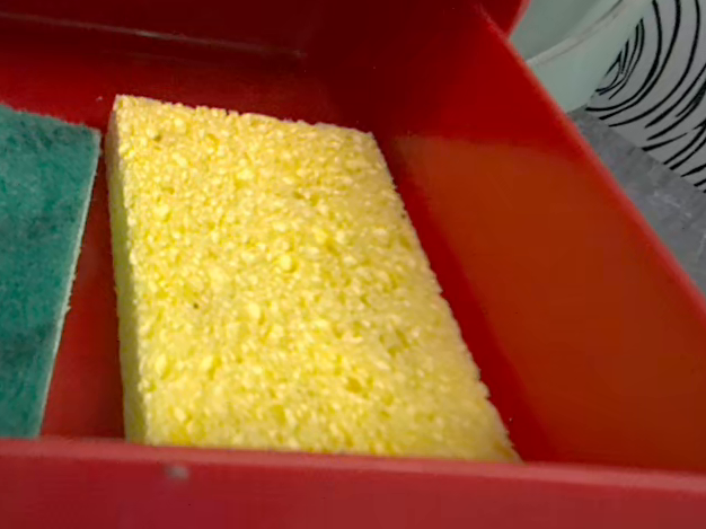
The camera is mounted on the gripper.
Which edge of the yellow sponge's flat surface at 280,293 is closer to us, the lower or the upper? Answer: The lower edge.
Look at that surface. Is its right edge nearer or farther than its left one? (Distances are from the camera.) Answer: Farther.
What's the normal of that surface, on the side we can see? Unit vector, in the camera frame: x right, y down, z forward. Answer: [0.41, -0.65, -0.63]
